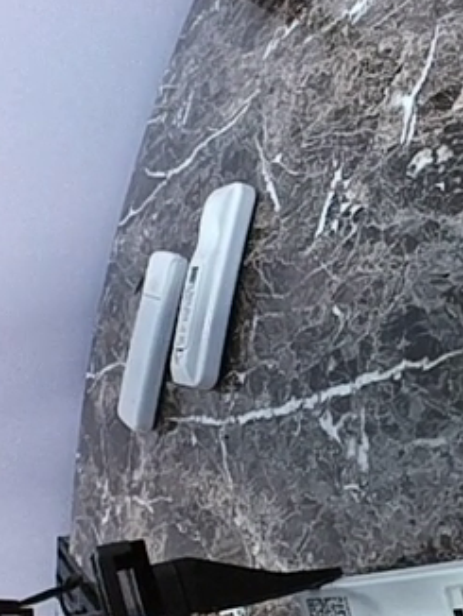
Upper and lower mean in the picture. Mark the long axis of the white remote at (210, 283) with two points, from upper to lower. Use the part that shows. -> (235, 181) and (191, 387)
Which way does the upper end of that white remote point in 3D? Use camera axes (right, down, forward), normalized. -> x=0.20, y=-0.97, z=0.13
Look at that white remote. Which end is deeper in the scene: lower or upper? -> Upper
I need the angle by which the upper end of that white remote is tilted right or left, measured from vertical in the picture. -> 12 degrees right
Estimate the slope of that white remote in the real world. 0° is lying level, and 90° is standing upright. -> 1 degree
